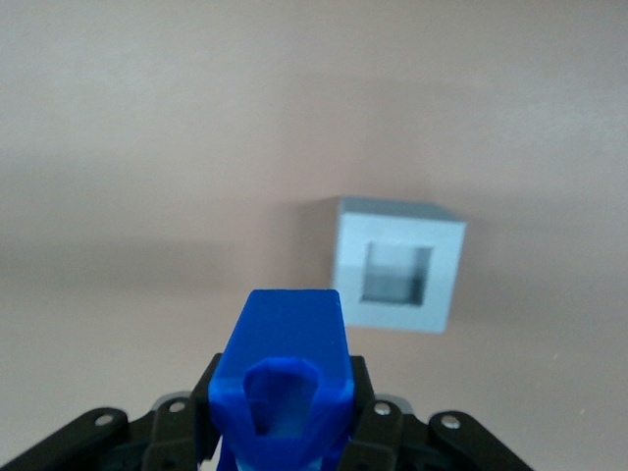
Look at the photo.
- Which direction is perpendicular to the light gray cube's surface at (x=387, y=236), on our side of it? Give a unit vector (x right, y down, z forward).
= (-0.01, 0.28, -0.96)
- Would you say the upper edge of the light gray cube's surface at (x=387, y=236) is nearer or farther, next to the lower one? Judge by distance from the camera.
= nearer
